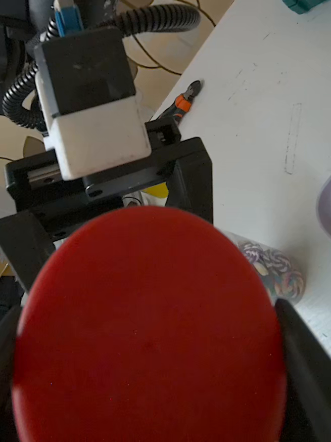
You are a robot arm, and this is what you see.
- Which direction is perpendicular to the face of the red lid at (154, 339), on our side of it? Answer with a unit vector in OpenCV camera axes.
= (0.03, -0.23, -0.97)
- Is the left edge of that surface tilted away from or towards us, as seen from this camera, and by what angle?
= 0°
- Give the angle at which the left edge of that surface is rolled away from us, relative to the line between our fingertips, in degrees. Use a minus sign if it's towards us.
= 3
